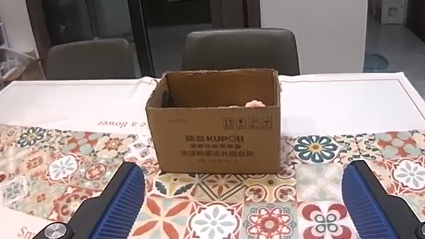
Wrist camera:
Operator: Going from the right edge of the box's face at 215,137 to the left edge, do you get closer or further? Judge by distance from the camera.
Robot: Further
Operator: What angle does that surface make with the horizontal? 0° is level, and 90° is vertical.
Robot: 89 deg
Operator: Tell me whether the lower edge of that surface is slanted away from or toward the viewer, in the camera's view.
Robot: Away
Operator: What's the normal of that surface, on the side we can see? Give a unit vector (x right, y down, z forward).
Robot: x=-0.16, y=0.57, z=-0.81
